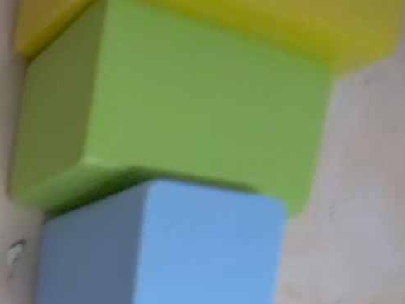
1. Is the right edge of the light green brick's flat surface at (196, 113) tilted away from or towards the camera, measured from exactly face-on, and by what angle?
away from the camera by 46°
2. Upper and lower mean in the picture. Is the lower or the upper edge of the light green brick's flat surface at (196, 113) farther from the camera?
the upper edge
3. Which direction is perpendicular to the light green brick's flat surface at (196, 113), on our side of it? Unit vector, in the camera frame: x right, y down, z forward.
[0.71, -0.17, -0.68]
